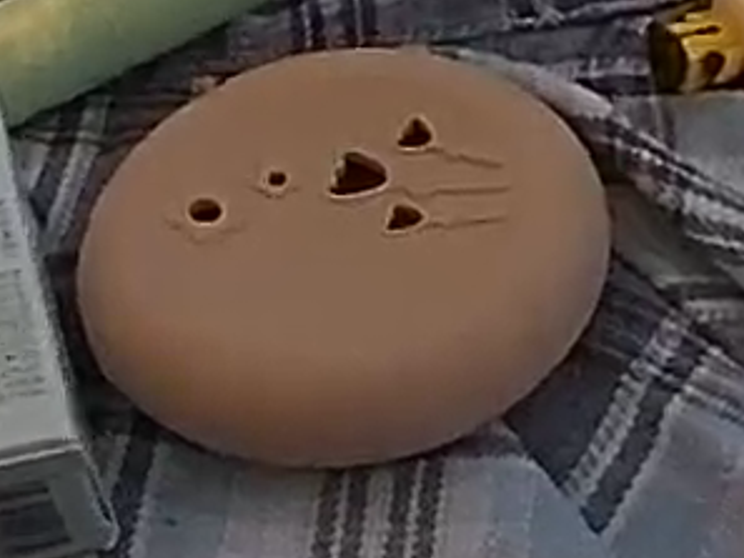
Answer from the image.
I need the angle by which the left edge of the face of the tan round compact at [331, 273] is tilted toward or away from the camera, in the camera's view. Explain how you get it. Normal (right, down, forward): x=-0.16, y=-0.63, z=-0.76
Result: 13 degrees away from the camera
